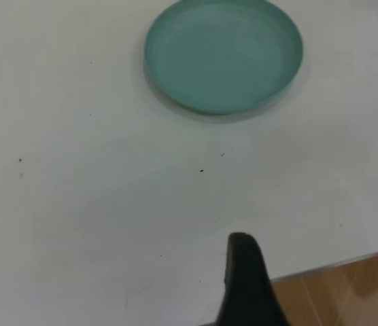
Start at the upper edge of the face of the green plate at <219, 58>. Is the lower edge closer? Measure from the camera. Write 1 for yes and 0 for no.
1

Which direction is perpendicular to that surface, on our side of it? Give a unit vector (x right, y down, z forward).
(0.02, -0.43, -0.90)

